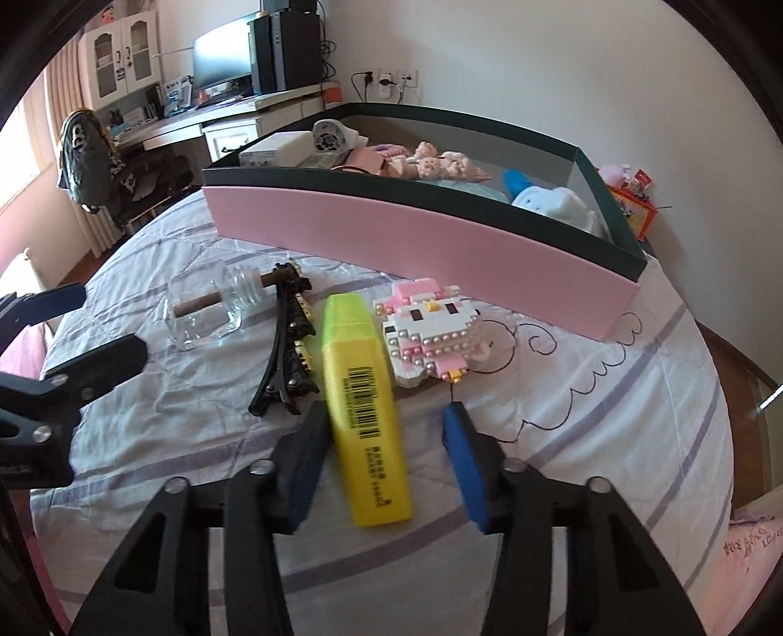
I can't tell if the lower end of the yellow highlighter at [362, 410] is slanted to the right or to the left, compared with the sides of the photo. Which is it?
Right.

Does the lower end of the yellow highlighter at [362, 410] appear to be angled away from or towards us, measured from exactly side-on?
Towards.

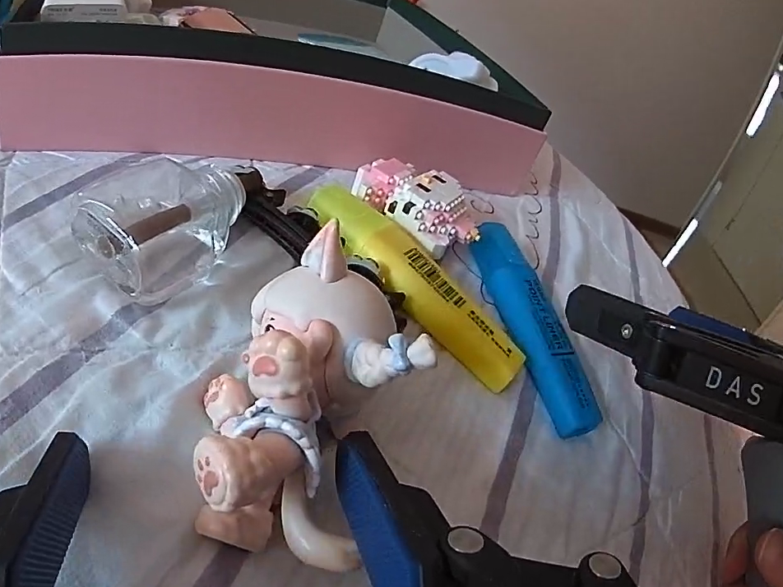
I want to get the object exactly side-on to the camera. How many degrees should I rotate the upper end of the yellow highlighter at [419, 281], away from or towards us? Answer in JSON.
{"turn": "towards", "degrees": 9}

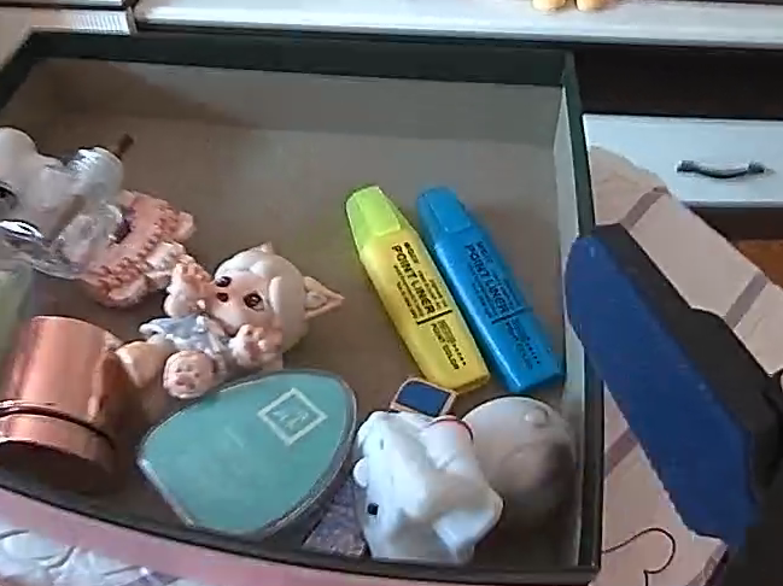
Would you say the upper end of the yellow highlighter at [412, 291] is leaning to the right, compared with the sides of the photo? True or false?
False.

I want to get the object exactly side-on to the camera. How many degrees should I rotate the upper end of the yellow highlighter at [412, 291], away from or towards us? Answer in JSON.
{"turn": "towards", "degrees": 28}

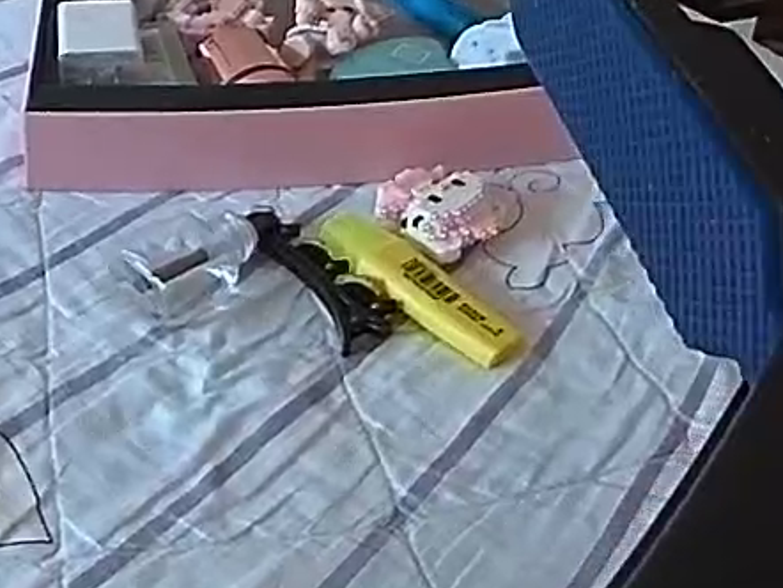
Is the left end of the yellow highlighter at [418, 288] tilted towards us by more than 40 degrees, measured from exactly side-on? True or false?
False.

